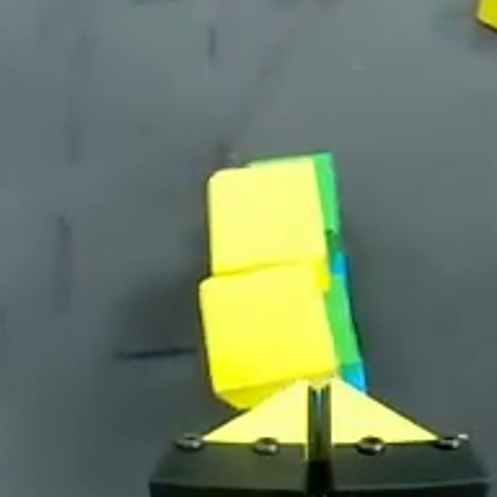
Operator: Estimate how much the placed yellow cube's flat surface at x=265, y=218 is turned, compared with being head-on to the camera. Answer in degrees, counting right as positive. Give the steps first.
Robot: Normal (right, down, forward): (-0.14, -0.42, -0.90)
Result: -7
